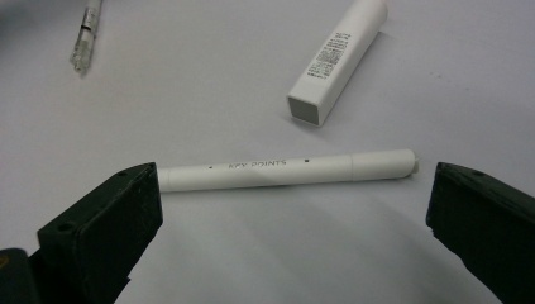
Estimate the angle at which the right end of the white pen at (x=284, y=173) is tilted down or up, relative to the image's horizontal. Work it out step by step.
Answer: Ends: right (x=418, y=164); left (x=157, y=181)
Result: Up by 4°
